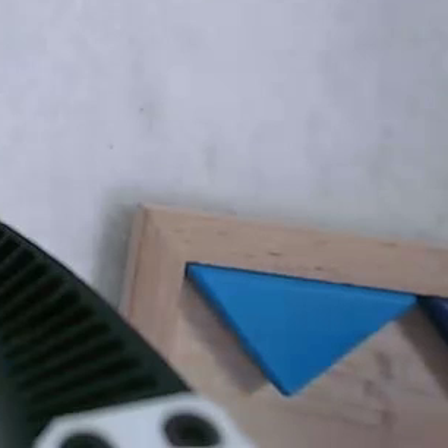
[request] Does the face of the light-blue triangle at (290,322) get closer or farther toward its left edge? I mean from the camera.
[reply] closer
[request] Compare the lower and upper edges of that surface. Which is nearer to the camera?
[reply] upper
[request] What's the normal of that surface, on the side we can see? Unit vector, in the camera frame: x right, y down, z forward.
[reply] x=0.34, y=0.16, z=-0.93
